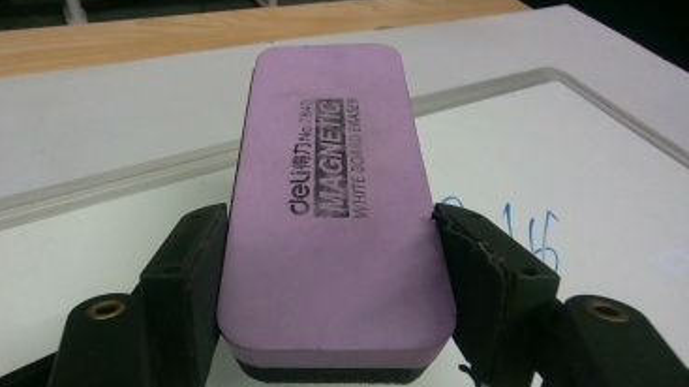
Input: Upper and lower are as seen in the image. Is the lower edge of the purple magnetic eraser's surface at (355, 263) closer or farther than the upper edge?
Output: closer
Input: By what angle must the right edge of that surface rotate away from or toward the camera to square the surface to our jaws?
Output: turn it 1 degree toward the camera
